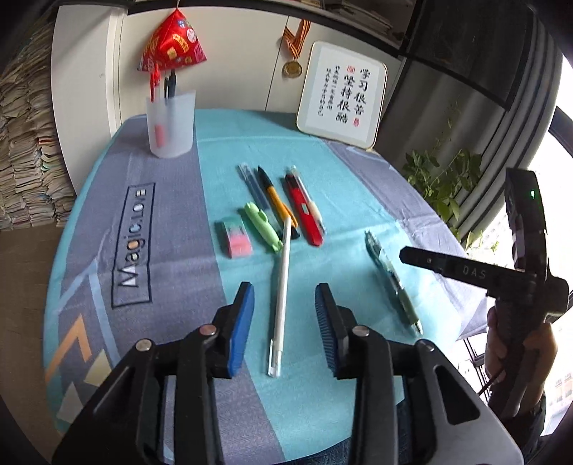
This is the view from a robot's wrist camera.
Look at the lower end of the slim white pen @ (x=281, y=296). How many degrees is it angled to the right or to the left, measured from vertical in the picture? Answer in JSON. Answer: {"direction": "left", "degrees": 5}
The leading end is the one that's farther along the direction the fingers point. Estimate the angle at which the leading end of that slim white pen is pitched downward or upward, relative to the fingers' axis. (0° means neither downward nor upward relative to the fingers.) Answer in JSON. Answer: {"direction": "up", "degrees": 34}
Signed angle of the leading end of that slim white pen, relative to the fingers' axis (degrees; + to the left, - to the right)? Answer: -5
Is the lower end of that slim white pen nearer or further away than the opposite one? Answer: Nearer
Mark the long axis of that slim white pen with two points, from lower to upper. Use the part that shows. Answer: (x=274, y=377) and (x=289, y=215)
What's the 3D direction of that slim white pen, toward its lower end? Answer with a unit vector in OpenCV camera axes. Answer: (-0.07, 0.75, -0.66)
